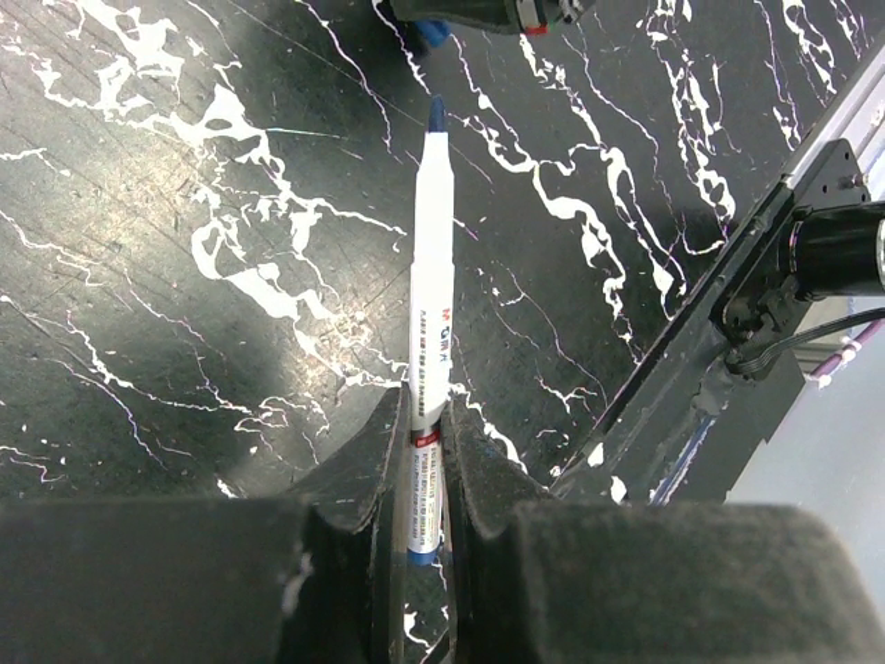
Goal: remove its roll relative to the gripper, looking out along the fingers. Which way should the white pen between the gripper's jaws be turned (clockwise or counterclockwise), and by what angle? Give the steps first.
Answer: Ends: upper (441, 97); lower (422, 563)
Axis, lower to upper (right, down, forward): [0.05, -0.90, -0.44]
Fingers: [0.00, -0.76, 0.65]
Result: Turn it counterclockwise by 2 degrees
